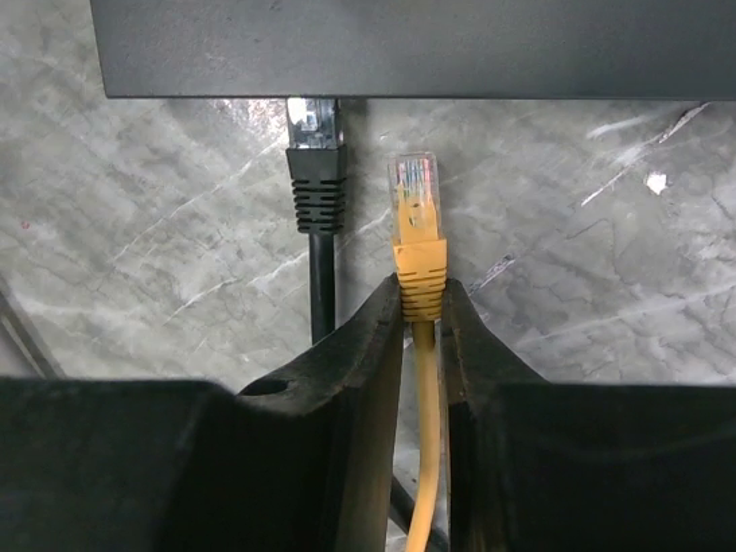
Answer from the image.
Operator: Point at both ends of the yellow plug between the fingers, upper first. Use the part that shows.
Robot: <412, 154> and <435, 550>
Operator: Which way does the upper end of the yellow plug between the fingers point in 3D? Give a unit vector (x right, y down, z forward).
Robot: [-0.09, -0.88, -0.46]
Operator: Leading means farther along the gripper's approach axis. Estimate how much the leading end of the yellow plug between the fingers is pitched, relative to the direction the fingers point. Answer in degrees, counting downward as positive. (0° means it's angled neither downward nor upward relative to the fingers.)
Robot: -63
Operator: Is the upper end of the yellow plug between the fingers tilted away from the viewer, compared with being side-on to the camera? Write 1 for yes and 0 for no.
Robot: 0
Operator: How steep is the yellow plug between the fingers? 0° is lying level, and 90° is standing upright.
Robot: 7°
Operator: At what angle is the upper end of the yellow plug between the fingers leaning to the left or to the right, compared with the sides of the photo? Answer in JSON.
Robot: {"direction": "left", "degrees": 3}
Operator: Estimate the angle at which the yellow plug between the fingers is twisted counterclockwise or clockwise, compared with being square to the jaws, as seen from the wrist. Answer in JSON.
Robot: {"direction": "CCW", "degrees": 2}
